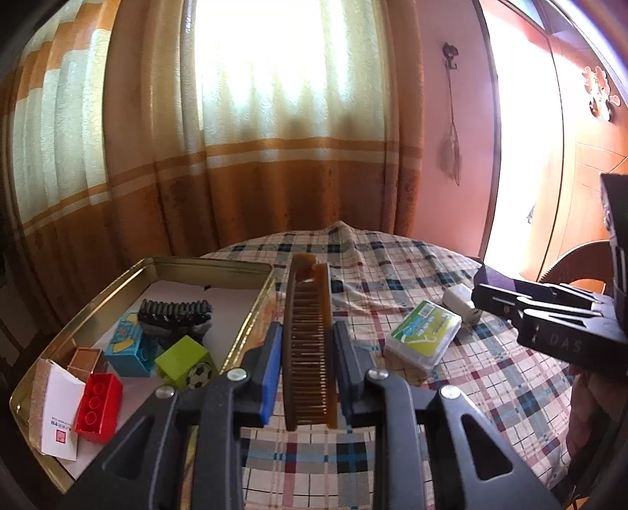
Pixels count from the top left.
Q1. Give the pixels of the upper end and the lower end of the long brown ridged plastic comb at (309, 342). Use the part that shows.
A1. (309, 253) and (308, 430)

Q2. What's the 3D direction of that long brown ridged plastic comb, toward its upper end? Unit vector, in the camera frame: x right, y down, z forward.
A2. (-0.01, -0.74, 0.68)

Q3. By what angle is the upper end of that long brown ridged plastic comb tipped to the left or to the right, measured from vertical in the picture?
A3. 0°

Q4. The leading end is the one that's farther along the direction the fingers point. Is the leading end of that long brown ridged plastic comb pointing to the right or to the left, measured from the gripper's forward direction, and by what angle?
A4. 1° right

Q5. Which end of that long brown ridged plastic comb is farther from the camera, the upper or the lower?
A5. upper

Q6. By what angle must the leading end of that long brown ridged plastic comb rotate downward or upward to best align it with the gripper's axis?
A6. turn it 35° down

